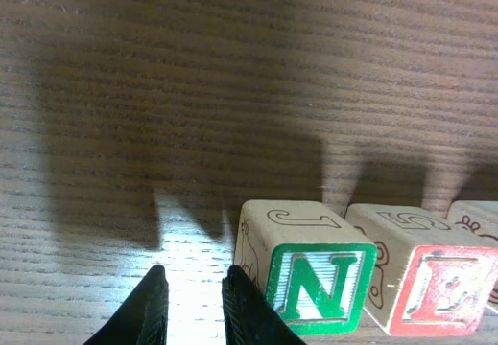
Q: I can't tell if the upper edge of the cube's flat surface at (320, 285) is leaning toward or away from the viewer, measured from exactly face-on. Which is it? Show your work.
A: Normal (right, down, forward): x=0.26, y=0.26, z=-0.93
Result: Toward
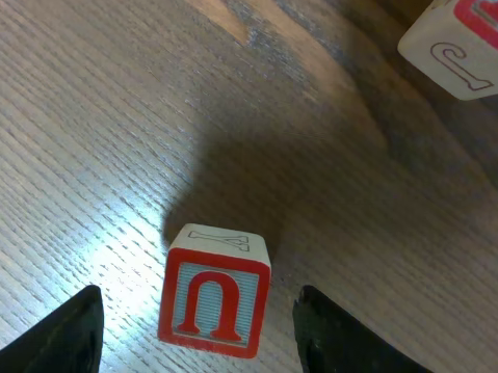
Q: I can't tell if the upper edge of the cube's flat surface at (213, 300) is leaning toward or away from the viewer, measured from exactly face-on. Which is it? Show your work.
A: Normal (right, down, forward): x=0.04, y=0.11, z=-0.99
Result: Toward
